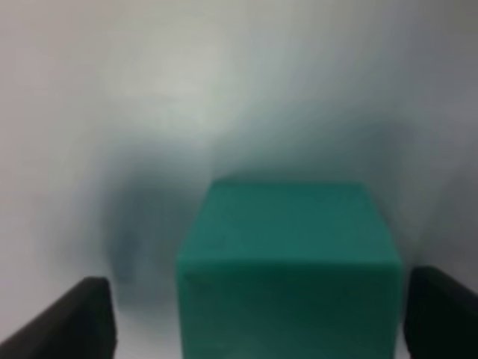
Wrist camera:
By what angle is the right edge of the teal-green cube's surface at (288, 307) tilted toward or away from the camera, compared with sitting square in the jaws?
Toward by 6°
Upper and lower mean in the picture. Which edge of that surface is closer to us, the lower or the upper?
Upper
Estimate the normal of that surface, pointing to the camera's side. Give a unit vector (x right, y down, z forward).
(-0.09, 0.28, -0.95)
